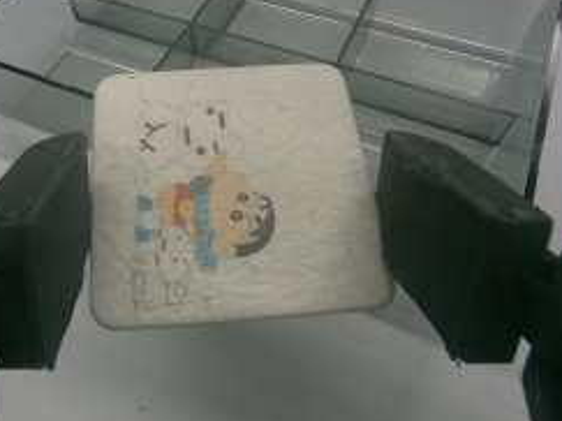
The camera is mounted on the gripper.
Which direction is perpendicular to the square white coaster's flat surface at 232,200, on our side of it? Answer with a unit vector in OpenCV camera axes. [0.16, -0.34, -0.93]
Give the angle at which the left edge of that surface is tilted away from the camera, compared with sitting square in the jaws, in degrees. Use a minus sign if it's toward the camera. 0
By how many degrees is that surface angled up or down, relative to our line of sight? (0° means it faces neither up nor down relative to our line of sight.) 21° up.
